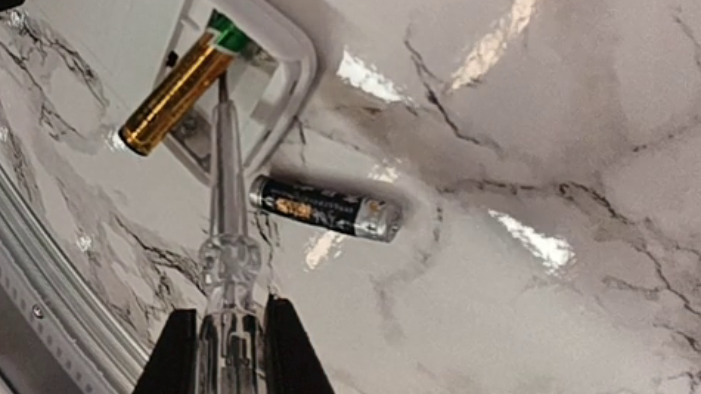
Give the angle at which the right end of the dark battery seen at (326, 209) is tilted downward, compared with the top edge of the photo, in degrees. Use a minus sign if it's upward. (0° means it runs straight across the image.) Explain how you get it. Ends: right (400, 228); left (251, 188)
Result: 15
